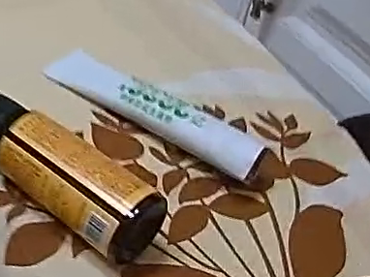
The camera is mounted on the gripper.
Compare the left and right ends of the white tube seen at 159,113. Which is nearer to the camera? right
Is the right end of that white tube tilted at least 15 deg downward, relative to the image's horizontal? yes
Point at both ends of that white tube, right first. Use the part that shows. 265,172 and 51,57
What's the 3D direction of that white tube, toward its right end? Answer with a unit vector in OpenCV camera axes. x=0.79, y=0.43, z=-0.43
